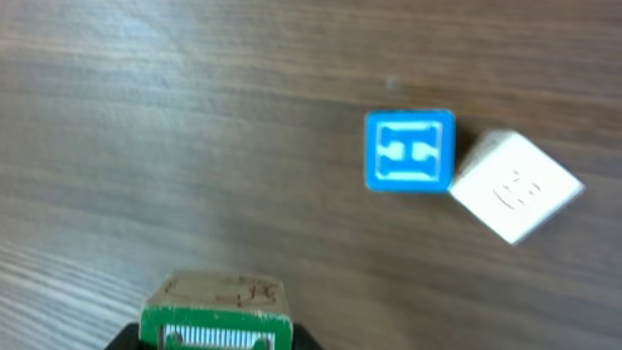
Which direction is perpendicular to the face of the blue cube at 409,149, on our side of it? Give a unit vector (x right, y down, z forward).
[-0.11, 0.12, -0.99]
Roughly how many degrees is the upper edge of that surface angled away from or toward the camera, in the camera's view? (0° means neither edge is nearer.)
4° toward
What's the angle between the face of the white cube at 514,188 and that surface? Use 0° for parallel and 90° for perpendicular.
1°
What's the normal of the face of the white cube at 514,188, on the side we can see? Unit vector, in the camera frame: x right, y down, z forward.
[-0.10, 0.11, -0.99]
